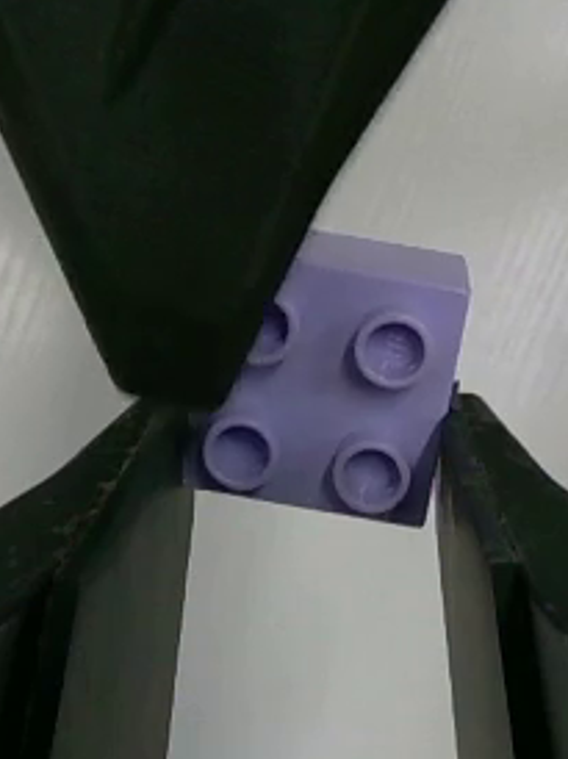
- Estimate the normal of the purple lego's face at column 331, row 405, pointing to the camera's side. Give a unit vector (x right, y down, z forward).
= x=-0.03, y=0.37, z=-0.93
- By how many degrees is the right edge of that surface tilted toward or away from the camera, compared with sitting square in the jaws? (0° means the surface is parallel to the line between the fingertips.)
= 2 deg away from the camera
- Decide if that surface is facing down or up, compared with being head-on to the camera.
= down
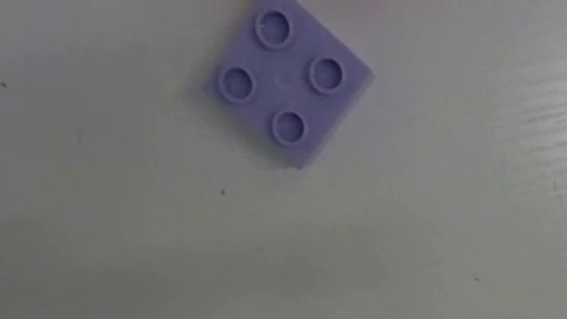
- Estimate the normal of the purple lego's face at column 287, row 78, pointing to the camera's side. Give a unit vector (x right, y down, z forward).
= x=-0.18, y=0.08, z=-0.98
